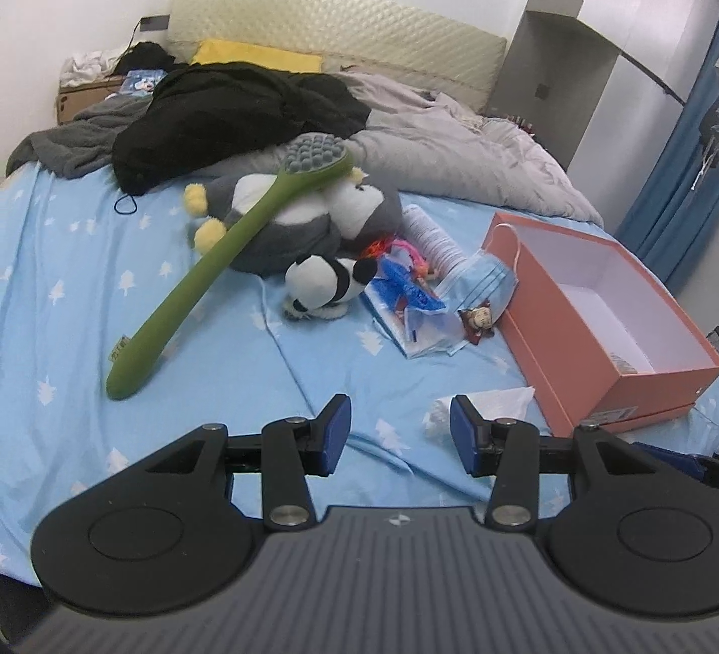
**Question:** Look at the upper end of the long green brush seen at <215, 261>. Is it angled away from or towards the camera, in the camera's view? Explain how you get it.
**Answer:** Ends: upper <342, 140>; lower <110, 397>
Axis, lower to upper (right, down, forward): (0.46, -0.75, 0.48)
Result: Away from the camera.

